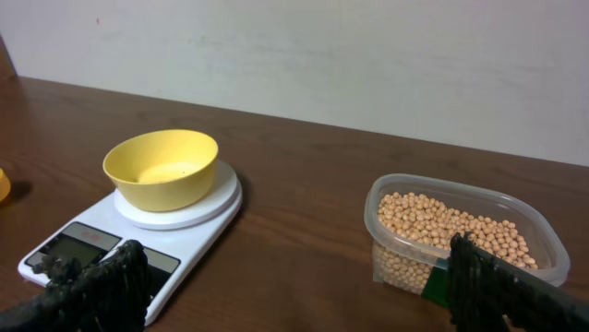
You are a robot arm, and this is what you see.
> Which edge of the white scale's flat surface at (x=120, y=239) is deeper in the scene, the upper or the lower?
Upper.
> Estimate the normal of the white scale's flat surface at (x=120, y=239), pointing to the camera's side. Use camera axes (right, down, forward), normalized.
[0.00, -0.80, -0.60]
